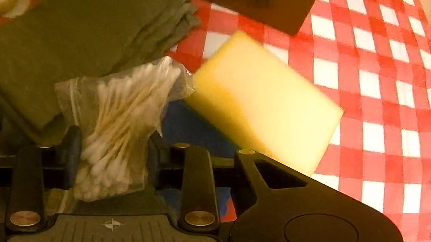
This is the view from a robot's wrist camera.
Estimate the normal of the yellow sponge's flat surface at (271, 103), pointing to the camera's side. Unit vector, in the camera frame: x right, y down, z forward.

(0.20, -0.39, -0.90)

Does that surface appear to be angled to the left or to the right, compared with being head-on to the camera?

right

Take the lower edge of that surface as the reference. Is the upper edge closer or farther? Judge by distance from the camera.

farther

